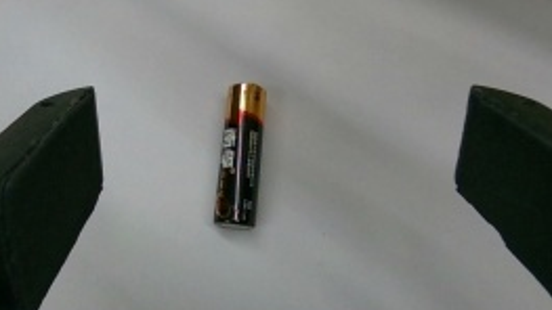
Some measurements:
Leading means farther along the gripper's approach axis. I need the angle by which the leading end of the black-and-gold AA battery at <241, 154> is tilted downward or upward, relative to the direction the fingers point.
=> Upward by 52°.
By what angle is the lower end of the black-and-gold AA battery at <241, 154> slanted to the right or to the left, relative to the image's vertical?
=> To the left by 6°.
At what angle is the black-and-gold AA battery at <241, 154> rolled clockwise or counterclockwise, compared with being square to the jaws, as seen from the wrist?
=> Clockwise by 7°.
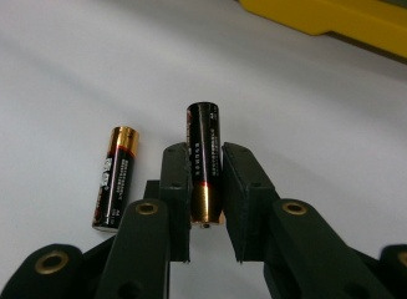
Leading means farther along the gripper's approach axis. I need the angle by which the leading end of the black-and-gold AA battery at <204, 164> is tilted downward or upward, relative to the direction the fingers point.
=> Upward by 48°.
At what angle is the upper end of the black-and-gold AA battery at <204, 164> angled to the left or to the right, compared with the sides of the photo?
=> To the left by 3°.
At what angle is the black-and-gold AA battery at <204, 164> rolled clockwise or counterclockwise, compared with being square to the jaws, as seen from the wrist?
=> Counterclockwise by 1°.
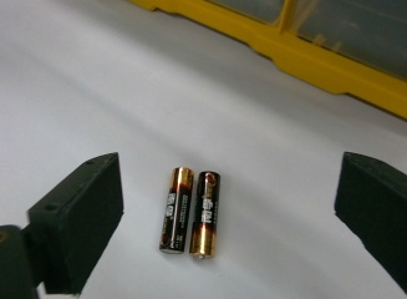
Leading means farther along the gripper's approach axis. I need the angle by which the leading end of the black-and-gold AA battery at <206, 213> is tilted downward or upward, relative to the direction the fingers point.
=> Upward by 45°.
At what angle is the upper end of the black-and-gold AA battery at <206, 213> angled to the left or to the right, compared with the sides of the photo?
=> To the right by 5°.
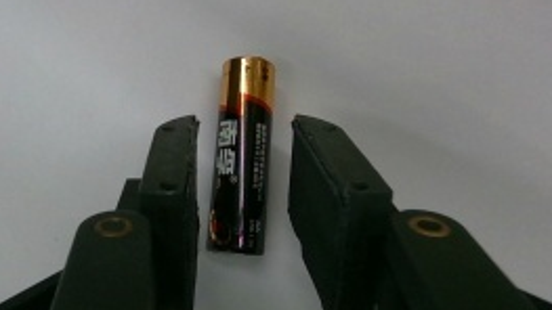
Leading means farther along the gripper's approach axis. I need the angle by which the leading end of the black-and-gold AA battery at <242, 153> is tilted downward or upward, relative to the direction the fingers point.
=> Upward by 61°.
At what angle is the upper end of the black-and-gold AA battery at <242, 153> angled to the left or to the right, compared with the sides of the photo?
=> To the right by 4°.
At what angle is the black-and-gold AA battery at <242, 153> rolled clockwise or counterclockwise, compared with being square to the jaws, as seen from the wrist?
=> Clockwise by 6°.
